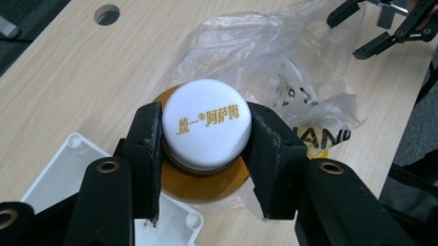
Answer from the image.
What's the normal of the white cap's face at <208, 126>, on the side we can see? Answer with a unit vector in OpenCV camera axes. (0.11, -0.26, -0.96)
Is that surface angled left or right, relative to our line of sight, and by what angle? right by 4°
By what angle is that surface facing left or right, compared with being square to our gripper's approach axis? left by 2°
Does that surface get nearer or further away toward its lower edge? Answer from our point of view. nearer
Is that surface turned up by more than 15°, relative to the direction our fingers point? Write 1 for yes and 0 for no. 1
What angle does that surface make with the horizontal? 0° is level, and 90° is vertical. 3°
